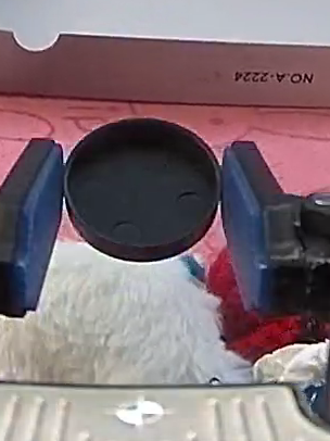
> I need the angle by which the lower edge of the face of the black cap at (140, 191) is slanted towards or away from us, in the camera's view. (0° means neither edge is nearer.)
Towards by 32°
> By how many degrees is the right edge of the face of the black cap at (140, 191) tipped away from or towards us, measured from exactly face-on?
Towards by 4°
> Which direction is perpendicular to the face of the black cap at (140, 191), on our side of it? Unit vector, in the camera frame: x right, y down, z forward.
x=-0.04, y=-0.49, z=-0.87
